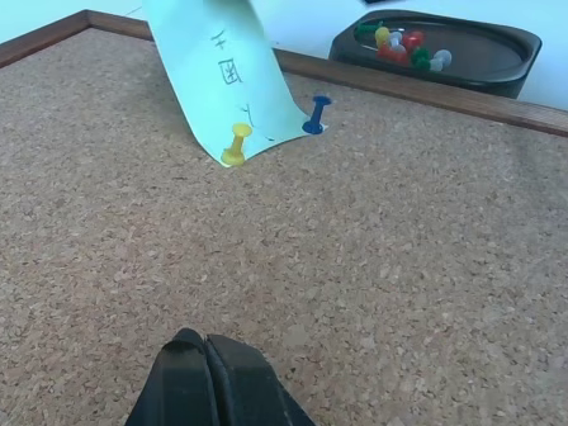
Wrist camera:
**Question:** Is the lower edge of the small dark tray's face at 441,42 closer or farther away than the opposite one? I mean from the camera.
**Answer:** closer

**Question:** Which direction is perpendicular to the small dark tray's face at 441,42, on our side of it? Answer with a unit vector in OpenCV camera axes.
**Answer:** [0.14, -0.79, -0.59]

